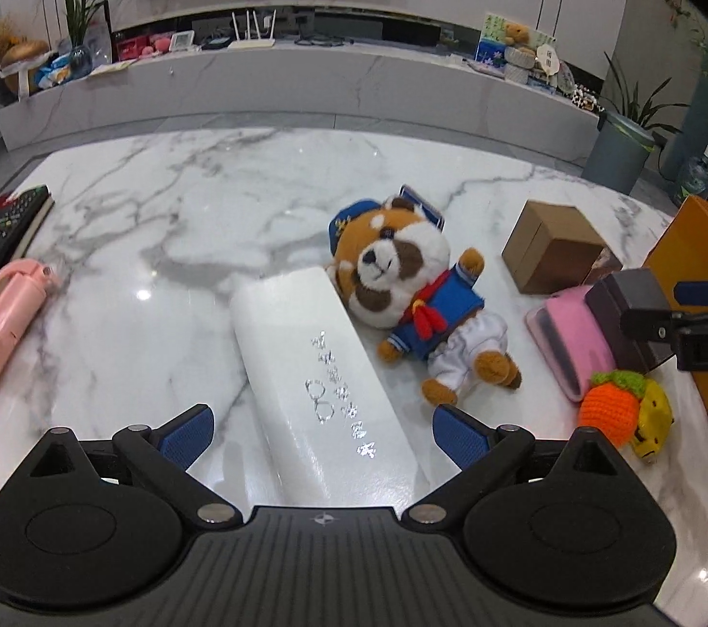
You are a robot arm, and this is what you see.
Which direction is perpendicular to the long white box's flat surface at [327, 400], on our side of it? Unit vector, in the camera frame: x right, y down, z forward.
x=0.08, y=-0.59, z=-0.80
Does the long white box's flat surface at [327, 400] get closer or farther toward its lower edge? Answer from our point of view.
Closer.
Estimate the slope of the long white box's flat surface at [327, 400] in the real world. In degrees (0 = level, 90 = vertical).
3 deg.
